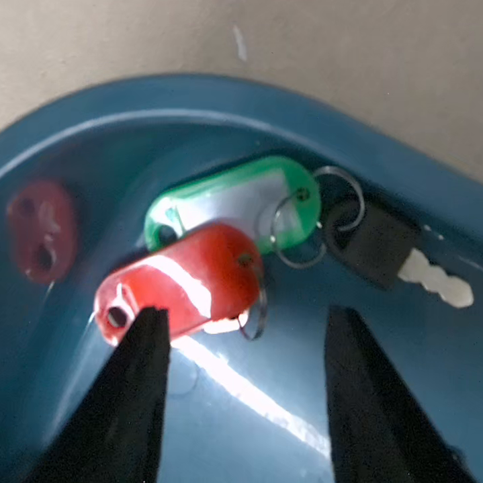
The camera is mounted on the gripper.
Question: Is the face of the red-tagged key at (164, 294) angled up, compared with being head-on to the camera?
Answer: No.

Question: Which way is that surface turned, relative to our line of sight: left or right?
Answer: Left.

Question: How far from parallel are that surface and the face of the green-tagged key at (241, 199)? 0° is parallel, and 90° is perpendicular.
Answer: 5 deg.

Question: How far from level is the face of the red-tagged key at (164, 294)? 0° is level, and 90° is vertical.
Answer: 5 deg.

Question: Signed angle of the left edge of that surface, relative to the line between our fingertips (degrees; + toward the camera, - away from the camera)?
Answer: -12

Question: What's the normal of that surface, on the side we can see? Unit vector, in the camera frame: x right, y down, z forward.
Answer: (-0.22, 0.35, -0.91)

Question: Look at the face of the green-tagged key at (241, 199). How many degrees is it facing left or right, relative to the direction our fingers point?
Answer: 12 deg left.

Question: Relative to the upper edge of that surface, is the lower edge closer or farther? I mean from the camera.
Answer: Farther.

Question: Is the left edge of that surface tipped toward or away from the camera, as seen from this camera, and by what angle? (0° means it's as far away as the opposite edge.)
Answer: 12 deg away from the camera.

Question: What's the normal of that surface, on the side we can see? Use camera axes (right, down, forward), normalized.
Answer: (-0.20, 0.27, -0.94)

